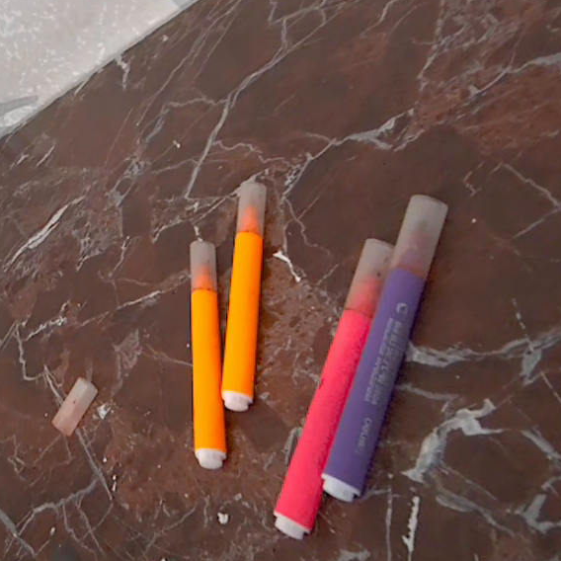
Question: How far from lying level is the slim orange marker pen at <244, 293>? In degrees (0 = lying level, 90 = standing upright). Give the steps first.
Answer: Ends: lower <234, 410>; upper <254, 180>
Axis, upper to lower (right, down, forward): (-0.07, 0.87, -0.49)
Up: (-0.59, -0.42, -0.69)
Result: 0 degrees

